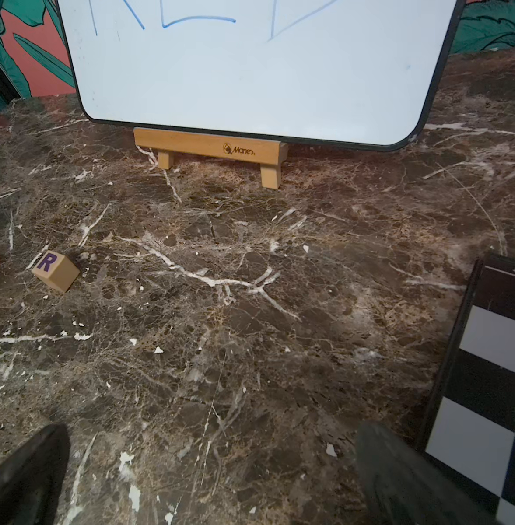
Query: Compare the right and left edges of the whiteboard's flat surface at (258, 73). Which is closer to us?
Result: the right edge
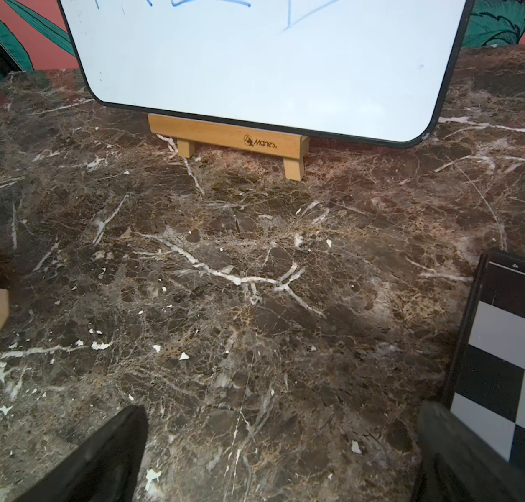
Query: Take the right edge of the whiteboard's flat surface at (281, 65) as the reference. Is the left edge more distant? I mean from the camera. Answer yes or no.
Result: yes
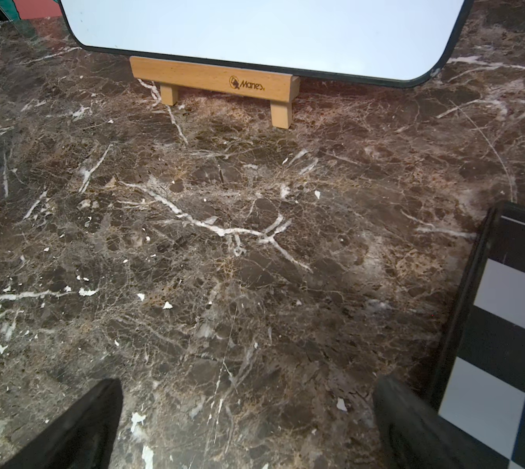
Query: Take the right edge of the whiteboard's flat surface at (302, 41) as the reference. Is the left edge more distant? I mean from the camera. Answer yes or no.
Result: yes
